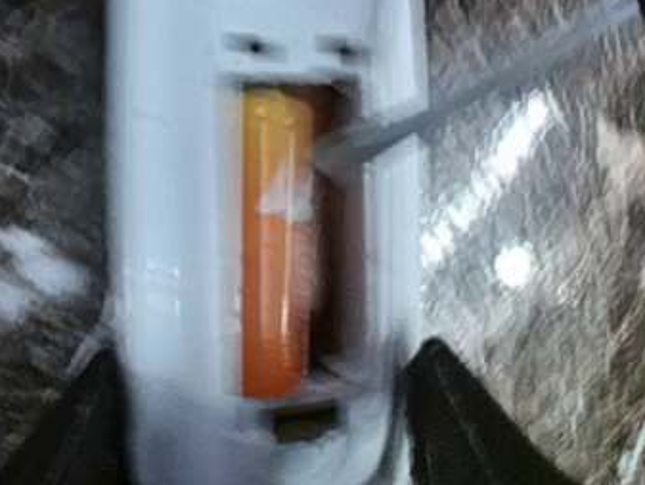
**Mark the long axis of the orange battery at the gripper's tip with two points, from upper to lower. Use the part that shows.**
(281, 89) and (276, 398)

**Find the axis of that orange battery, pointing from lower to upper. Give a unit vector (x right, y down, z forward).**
(0.01, -1.00, -0.06)

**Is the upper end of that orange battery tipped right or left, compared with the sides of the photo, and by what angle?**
Right by 1°.

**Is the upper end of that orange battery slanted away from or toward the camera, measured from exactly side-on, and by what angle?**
Toward by 4°.

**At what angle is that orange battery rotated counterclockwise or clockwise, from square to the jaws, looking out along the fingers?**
Clockwise by 2°.

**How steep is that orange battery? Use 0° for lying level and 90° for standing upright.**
4°.

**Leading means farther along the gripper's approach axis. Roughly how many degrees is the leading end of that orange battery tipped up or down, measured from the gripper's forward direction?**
Up by 51°.

